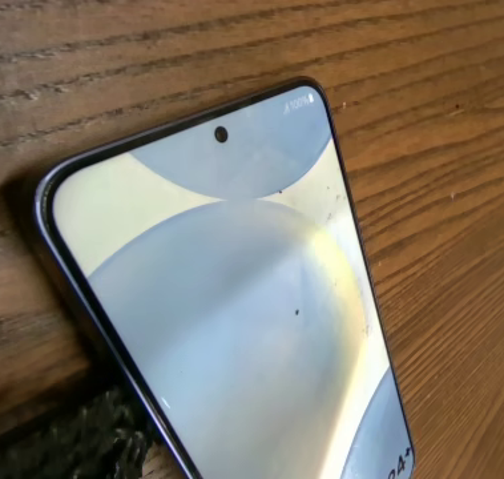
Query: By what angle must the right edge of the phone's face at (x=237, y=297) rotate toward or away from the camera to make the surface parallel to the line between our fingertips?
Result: Turn it 49° toward the camera
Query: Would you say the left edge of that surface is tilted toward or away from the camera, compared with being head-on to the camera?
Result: Toward
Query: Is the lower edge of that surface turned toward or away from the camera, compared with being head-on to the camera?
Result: Away
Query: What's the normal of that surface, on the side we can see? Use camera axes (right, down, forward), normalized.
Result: [0.58, 0.12, -0.80]
